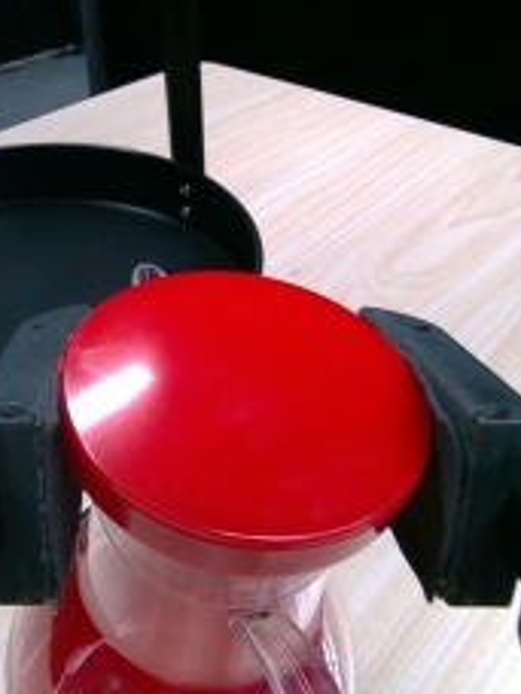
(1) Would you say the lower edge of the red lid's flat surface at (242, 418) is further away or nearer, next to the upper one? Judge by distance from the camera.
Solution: Nearer.
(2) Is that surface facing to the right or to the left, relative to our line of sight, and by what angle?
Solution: To the right by 10 degrees.
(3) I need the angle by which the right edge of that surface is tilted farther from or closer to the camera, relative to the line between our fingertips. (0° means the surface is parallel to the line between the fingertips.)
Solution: Farther from the camera by 3 degrees.
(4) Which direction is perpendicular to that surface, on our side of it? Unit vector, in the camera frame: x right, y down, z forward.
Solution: (0.15, -0.74, -0.66)
